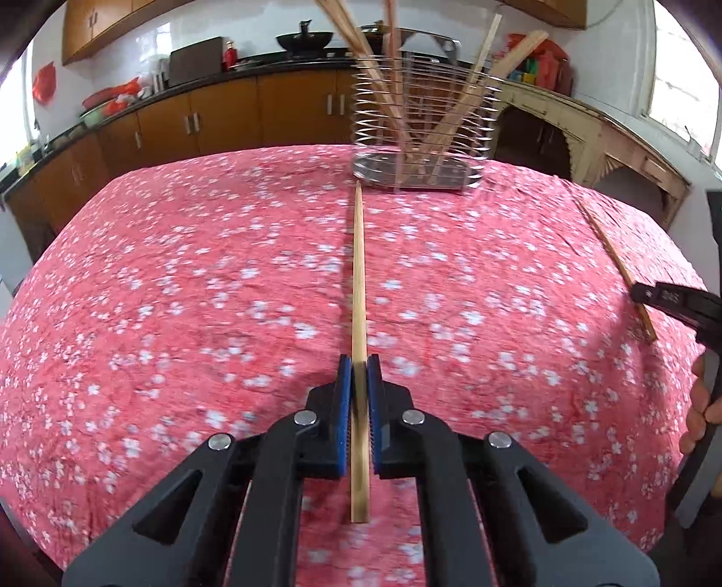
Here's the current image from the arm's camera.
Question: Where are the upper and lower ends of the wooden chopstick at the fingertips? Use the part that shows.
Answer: 358,182 and 360,522

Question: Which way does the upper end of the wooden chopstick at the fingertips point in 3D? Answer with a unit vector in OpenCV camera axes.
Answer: (-0.01, -0.72, 0.69)

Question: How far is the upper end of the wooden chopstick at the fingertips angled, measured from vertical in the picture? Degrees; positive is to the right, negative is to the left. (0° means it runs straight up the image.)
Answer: 0

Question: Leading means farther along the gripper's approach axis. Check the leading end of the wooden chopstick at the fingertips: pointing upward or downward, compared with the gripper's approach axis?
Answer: upward

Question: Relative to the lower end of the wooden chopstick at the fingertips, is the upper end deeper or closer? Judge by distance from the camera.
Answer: deeper

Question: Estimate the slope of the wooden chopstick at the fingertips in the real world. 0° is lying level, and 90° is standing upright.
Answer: 1 degree

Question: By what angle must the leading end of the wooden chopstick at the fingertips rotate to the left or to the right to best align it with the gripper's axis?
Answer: 0 degrees

